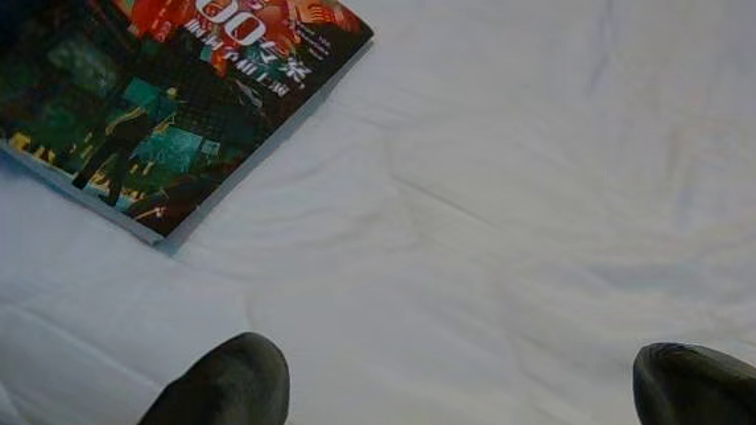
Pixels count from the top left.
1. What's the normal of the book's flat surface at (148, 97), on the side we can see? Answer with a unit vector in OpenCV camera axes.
x=0.15, y=-0.59, z=-0.79
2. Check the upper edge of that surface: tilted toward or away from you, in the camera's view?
Away
